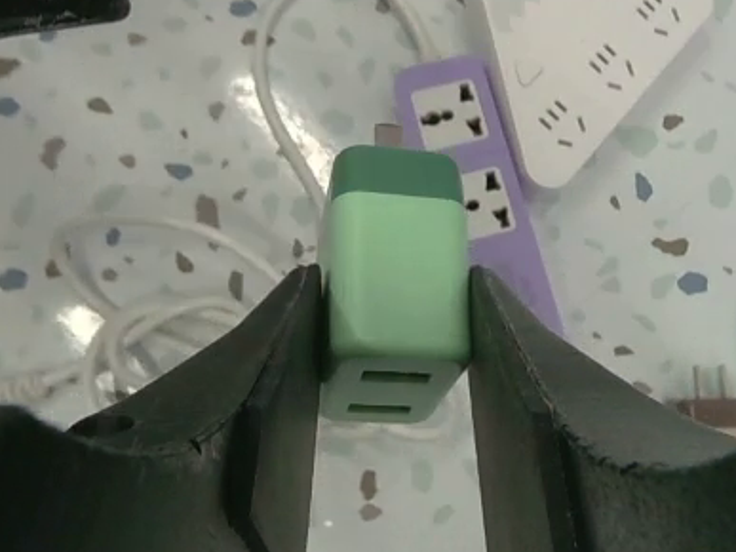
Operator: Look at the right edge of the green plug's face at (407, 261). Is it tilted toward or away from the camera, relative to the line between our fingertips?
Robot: Away.
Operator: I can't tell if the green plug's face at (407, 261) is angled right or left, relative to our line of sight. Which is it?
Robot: Right.
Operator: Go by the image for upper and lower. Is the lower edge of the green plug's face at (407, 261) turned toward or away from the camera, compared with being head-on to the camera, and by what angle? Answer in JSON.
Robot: {"direction": "toward", "degrees": 28}
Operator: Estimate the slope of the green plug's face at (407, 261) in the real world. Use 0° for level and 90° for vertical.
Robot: 20 degrees.
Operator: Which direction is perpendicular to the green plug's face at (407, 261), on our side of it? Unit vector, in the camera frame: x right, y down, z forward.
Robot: (0.14, -0.44, -0.89)
